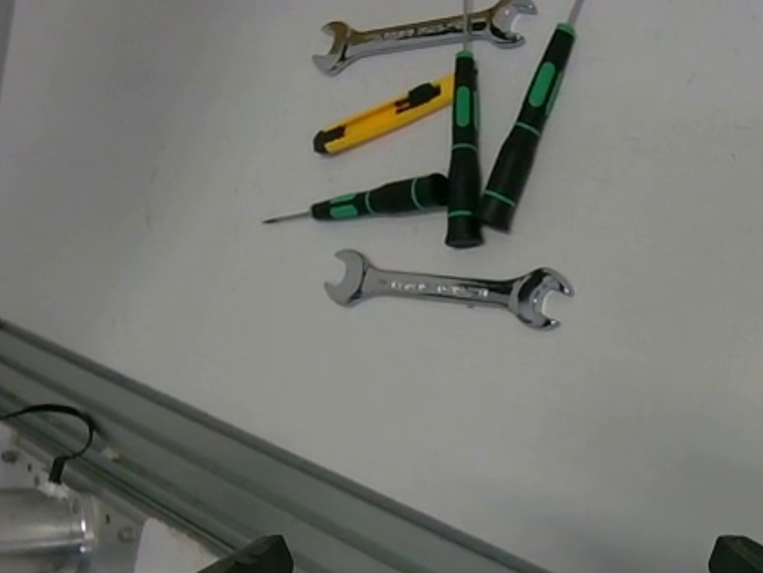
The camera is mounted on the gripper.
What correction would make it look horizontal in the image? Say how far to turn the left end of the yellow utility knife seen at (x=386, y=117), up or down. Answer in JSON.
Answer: {"turn": "up", "degrees": 24}
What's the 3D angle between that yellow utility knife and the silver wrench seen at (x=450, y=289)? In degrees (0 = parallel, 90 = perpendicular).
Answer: 18 deg.
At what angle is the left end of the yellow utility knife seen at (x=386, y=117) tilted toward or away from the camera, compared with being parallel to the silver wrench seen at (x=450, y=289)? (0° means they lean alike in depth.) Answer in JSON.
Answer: {"direction": "toward", "degrees": 10}
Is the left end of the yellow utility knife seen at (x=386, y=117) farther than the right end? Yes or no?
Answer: Yes.
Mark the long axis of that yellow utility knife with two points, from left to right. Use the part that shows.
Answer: (x=315, y=149) and (x=458, y=85)
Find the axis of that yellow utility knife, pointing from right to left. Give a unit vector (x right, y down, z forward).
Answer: (-0.76, 0.24, 0.61)
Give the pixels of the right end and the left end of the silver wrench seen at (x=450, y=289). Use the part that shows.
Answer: (x=572, y=303) and (x=325, y=276)
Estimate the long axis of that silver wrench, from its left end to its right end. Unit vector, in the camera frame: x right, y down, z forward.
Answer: (0.72, 0.07, -0.69)
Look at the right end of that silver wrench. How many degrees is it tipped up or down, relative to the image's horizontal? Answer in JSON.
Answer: {"direction": "down", "degrees": 6}
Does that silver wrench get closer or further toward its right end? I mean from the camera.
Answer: Closer.
